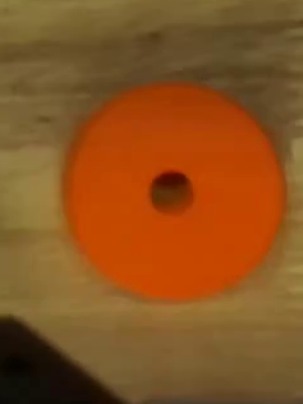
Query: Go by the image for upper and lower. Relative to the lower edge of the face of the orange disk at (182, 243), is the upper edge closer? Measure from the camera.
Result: yes
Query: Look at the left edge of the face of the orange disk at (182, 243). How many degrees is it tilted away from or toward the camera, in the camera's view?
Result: toward by 8 degrees
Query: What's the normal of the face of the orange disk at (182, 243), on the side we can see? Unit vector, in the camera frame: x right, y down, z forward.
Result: (0.10, 0.21, -0.97)
